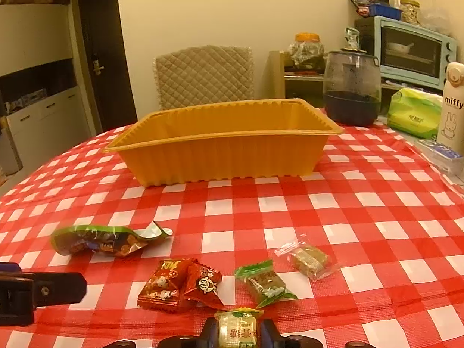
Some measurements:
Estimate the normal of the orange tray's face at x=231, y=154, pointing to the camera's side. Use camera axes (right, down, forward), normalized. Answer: (0.00, 0.67, -0.74)
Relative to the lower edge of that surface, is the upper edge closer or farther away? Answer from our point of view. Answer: closer
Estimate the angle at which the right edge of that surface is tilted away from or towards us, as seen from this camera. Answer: 0°
